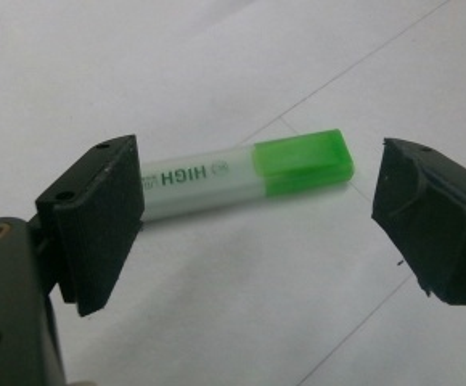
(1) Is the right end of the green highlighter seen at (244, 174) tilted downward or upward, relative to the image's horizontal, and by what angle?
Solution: Upward by 12°.
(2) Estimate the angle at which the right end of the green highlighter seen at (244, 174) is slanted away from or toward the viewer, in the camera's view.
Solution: Away from the viewer by 7°.
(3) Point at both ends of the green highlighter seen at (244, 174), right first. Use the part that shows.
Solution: (351, 152) and (138, 196)
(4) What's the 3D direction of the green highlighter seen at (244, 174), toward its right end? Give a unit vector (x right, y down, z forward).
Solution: x=0.98, y=-0.21, z=0.07
